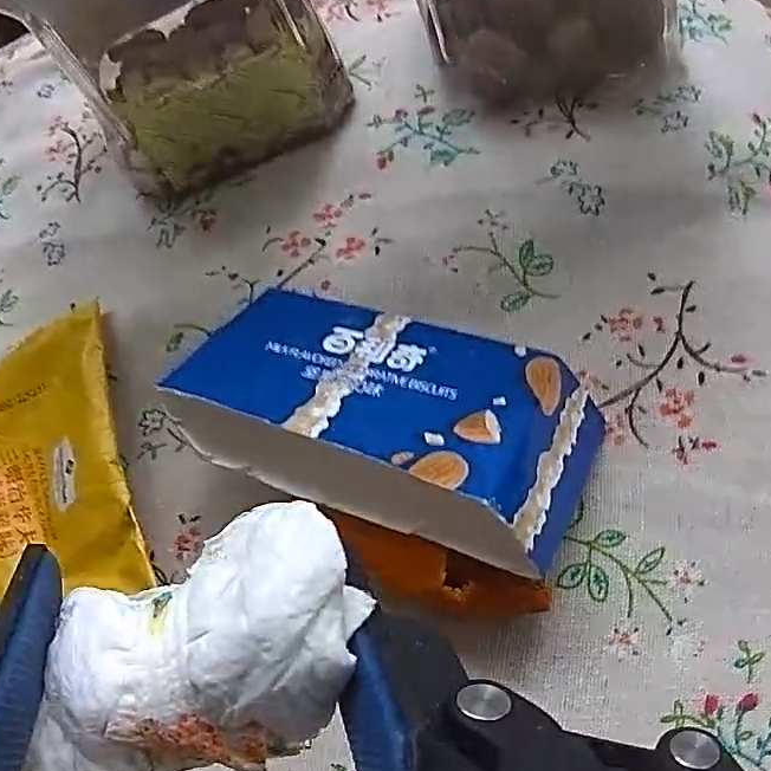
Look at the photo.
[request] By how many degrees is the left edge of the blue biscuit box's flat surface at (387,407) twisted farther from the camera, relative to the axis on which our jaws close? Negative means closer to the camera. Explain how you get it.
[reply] Normal (right, down, forward): (-0.04, -0.79, -0.62)
Line between the fingertips: (0.97, 0.00, 0.26)
Result: 12
